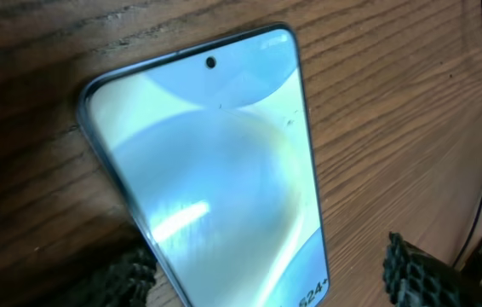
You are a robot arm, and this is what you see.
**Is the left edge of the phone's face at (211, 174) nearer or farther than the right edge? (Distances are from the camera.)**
nearer

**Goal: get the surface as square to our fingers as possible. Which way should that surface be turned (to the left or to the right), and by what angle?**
turn it 39° left

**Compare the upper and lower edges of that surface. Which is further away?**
lower

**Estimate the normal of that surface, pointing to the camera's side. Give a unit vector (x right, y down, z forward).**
(0.54, 0.25, -0.80)

